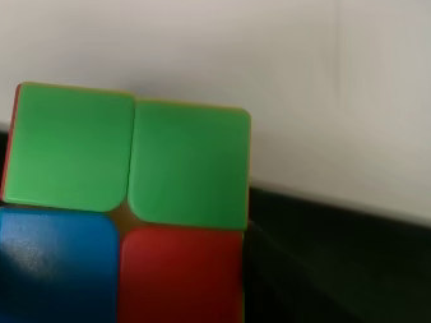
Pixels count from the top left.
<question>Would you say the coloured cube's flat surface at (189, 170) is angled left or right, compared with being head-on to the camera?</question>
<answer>right</answer>
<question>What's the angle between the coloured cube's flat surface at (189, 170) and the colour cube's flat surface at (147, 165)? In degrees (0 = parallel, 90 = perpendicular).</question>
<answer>1 degree</answer>
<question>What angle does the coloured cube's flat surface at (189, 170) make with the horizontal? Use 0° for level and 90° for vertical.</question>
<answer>10 degrees</answer>
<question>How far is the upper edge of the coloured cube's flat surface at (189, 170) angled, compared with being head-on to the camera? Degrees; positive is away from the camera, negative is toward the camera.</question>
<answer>3</answer>
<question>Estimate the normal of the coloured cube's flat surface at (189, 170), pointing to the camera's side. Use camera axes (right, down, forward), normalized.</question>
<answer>x=0.26, y=-0.08, z=-0.96</answer>
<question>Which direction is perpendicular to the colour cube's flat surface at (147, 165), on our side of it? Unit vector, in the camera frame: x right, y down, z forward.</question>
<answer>x=0.27, y=-0.06, z=-0.96</answer>
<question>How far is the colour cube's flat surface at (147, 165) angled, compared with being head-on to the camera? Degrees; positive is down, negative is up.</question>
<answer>-3</answer>
